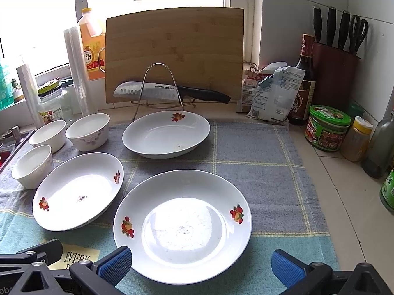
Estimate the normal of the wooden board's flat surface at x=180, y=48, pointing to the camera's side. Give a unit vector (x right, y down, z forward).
(-0.06, 0.28, -0.96)
